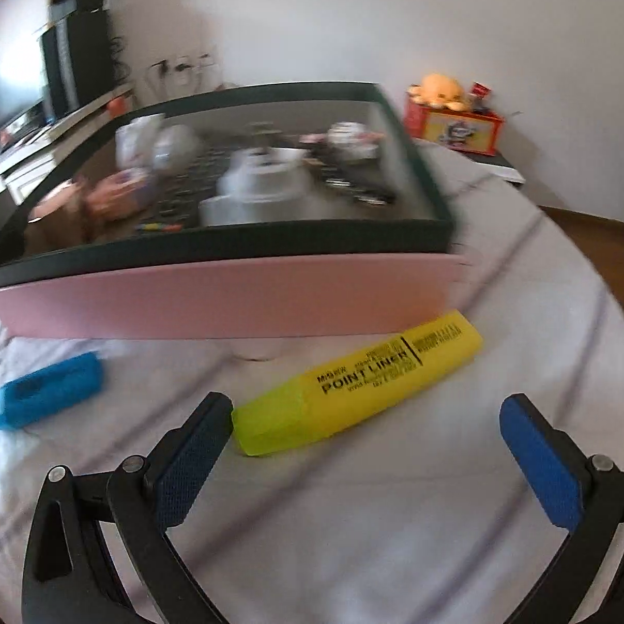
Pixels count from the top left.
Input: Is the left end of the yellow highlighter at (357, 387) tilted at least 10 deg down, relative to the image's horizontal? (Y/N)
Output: Y
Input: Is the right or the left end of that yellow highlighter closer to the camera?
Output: Left.
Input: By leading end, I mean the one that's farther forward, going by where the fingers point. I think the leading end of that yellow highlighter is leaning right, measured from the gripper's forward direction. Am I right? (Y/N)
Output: Y
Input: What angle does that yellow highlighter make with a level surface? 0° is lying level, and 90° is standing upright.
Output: 0 deg.
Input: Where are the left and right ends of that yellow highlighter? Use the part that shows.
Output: (237, 439) and (475, 326)
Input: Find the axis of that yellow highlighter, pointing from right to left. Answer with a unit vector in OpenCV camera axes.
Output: (-0.91, 0.35, -0.20)
